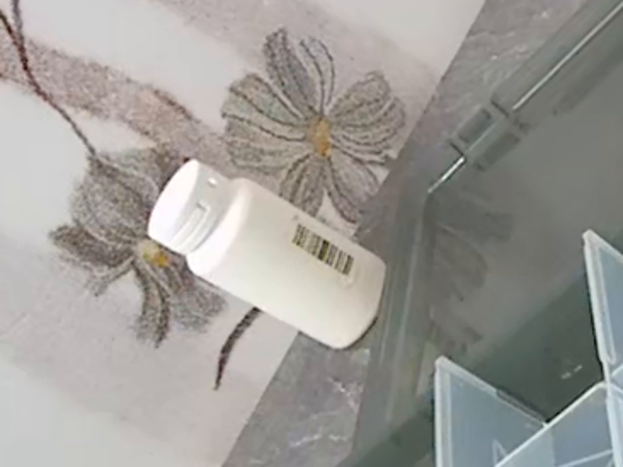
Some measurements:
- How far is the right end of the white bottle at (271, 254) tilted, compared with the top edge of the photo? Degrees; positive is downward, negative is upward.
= 30
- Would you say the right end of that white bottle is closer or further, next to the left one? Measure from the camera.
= further
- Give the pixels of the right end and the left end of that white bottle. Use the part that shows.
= (374, 315) and (161, 189)
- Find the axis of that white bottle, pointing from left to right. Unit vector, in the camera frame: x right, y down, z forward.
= [0.82, 0.49, 0.29]
